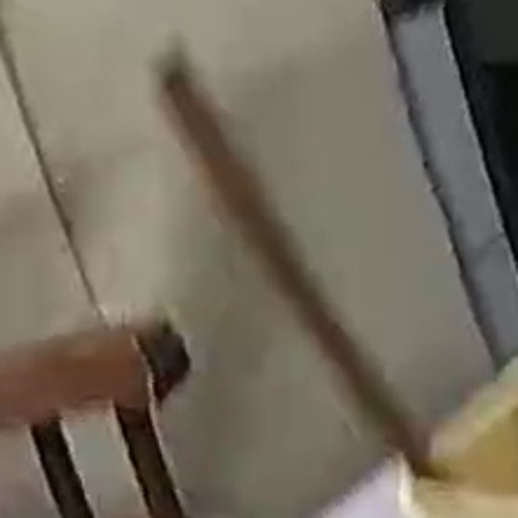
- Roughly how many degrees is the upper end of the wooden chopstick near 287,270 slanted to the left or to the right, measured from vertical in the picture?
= to the left by 33°
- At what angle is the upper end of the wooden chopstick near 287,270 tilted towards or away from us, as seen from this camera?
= towards us by 5°
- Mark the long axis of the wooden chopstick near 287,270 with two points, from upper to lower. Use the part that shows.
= 163,60 and 425,472
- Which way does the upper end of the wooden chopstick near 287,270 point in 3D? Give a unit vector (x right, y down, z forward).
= (-0.57, -0.82, -0.07)
